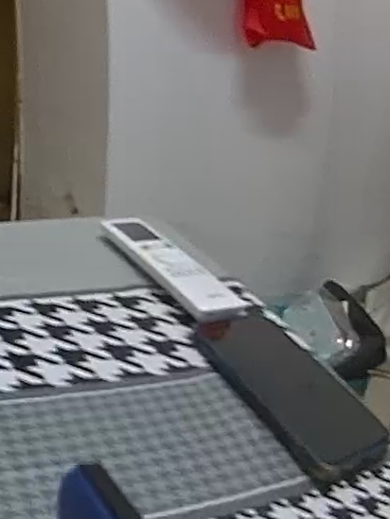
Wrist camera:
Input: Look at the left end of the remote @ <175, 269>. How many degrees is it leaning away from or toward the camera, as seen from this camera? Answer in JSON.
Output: {"direction": "away", "degrees": 47}
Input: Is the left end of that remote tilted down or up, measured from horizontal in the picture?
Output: up
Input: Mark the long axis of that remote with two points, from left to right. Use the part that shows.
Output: <107, 216> and <240, 324>
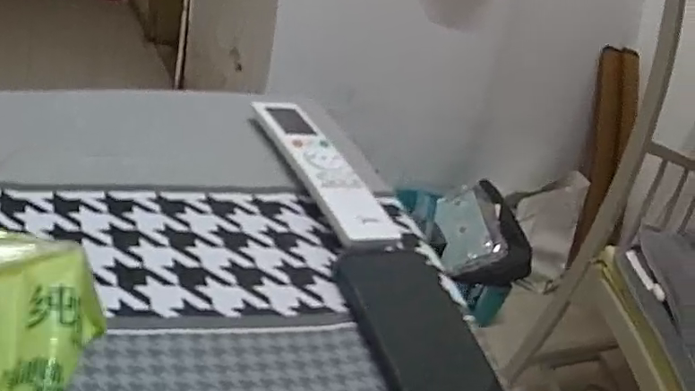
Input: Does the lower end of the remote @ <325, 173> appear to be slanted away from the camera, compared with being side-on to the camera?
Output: no
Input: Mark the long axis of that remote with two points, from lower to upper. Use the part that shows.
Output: <383, 254> and <261, 95>
